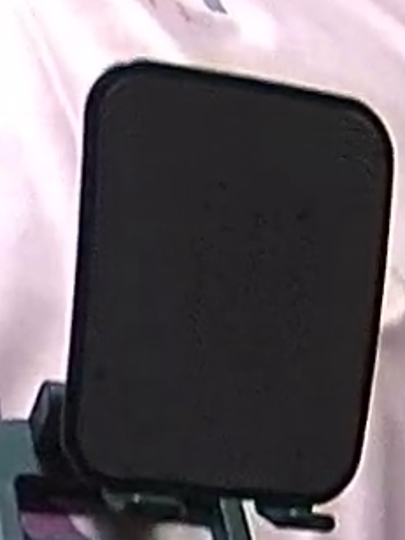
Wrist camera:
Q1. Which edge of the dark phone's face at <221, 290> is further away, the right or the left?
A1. right

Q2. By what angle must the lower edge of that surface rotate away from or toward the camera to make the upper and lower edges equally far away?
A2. turn it toward the camera by 9°

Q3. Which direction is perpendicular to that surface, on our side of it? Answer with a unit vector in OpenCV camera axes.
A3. x=0.38, y=0.12, z=-0.92

